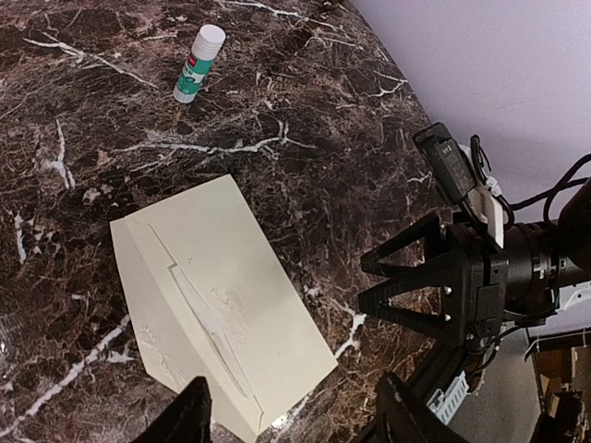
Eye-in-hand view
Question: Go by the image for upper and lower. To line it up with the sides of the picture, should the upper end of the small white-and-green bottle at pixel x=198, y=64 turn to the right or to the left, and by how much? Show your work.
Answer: Ends: upper x=217, y=26; lower x=180, y=102
Result: turn it 26° left

